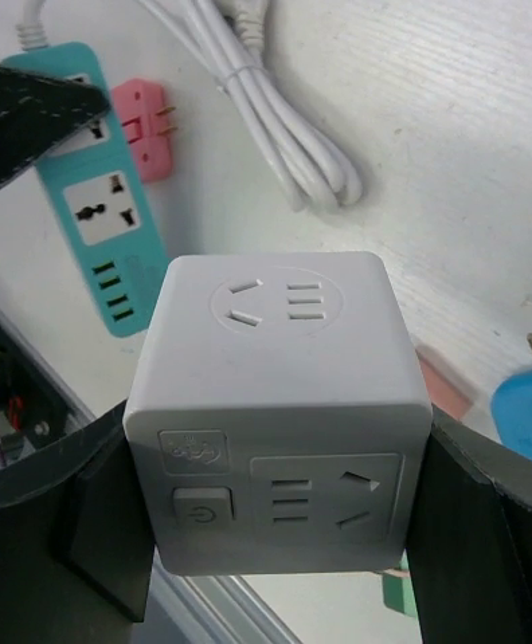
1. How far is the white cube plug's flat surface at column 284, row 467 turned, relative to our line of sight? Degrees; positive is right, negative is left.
2
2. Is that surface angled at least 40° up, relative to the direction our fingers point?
no
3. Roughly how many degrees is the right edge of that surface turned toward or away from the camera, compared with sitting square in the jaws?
2° away
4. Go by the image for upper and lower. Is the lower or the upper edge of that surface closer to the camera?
upper
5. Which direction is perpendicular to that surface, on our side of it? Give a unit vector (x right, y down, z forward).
(-0.01, 0.53, -0.85)
